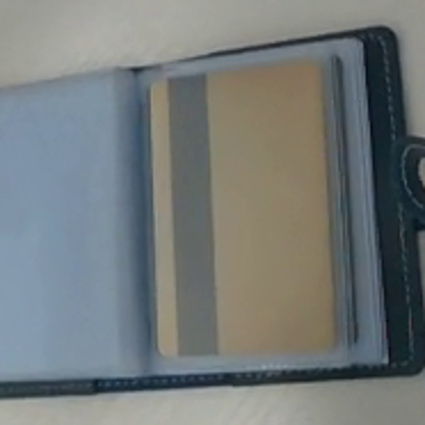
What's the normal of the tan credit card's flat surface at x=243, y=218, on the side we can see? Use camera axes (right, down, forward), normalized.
[-0.31, -0.14, -0.94]
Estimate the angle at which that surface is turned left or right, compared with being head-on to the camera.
Left by 16 degrees
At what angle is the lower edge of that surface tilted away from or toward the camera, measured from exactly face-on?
Toward by 8 degrees
